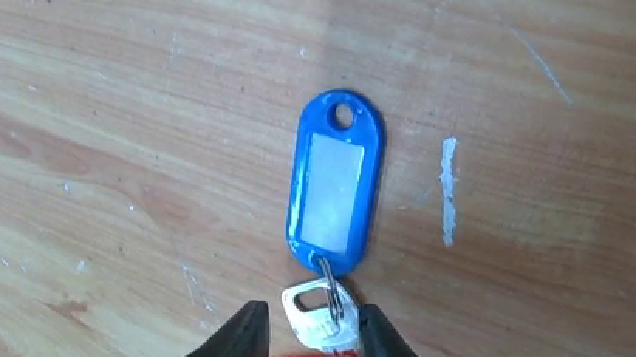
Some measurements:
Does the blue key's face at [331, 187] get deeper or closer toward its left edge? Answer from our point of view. deeper
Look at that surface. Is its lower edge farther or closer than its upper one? farther
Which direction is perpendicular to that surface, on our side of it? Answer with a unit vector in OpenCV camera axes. (-0.47, 0.24, -0.85)
